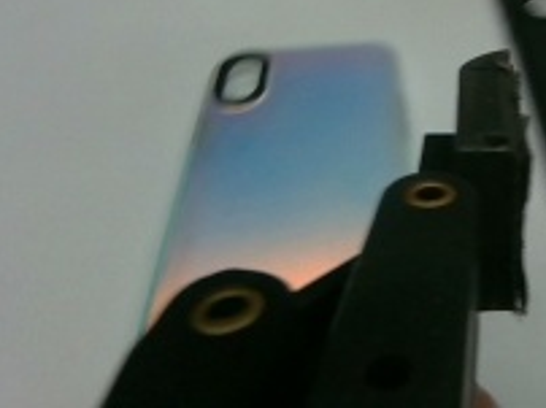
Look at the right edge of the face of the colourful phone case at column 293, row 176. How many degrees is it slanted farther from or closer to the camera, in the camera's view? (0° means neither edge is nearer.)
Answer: Closer by 12 degrees.
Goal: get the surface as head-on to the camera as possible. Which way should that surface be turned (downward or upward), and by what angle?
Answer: Turn it down by 39 degrees.
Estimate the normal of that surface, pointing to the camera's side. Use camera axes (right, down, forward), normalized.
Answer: (-0.18, -0.59, -0.79)
